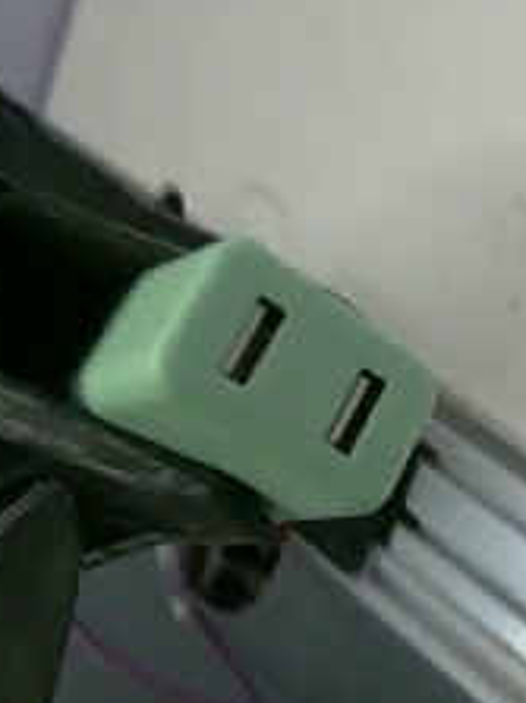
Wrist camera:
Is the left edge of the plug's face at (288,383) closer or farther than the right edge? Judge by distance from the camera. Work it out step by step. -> Normal (right, down, forward): x=0.34, y=-0.04, z=-0.94
Result: Closer.
